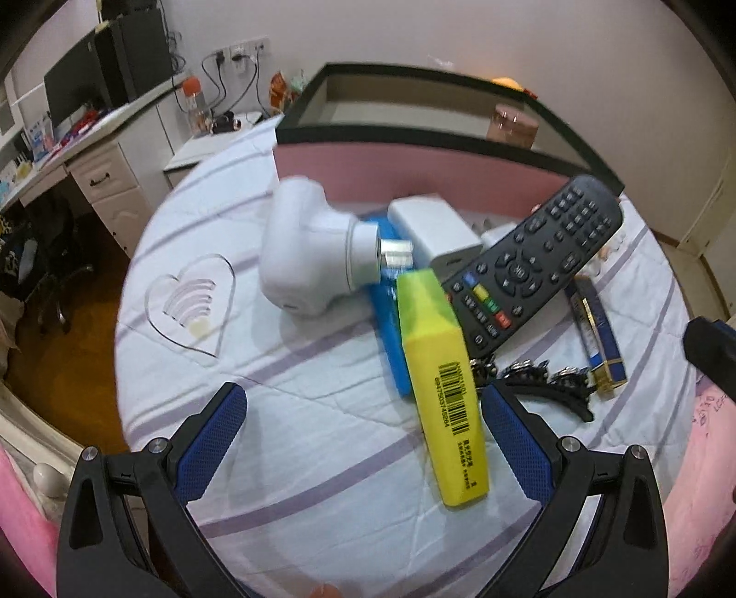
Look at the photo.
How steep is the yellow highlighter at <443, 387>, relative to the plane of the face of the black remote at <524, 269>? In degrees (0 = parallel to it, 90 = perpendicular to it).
2°.
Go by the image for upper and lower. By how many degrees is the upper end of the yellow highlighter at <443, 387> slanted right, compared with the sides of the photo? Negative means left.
-12
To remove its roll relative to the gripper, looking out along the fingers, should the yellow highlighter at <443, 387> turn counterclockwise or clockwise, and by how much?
Turn it 12° clockwise.
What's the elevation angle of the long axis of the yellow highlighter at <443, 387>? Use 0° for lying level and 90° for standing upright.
11°.
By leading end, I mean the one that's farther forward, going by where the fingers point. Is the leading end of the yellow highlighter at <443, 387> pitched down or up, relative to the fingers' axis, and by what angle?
54° up.
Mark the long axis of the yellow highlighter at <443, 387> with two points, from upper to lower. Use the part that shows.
<414, 270> and <464, 503>
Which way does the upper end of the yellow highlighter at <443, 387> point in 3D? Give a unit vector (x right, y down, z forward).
x=-0.18, y=-0.92, z=0.35
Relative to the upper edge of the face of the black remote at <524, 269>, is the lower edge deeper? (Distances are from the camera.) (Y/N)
N
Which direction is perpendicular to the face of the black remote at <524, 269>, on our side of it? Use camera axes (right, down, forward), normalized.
x=-0.29, y=-0.25, z=-0.92
